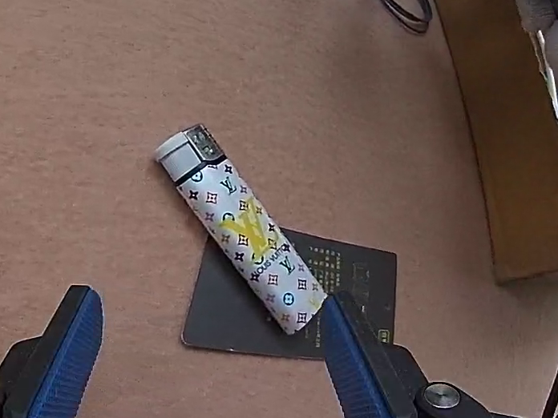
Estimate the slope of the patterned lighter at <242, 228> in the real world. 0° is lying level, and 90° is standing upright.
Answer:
2 degrees
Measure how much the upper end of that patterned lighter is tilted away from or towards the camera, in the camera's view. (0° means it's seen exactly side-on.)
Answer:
7 degrees towards
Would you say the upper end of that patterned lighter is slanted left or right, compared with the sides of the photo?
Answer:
left
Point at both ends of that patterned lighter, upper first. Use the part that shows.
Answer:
<172, 136> and <313, 319>
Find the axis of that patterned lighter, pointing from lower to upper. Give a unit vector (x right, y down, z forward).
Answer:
[-0.60, -0.79, -0.13]
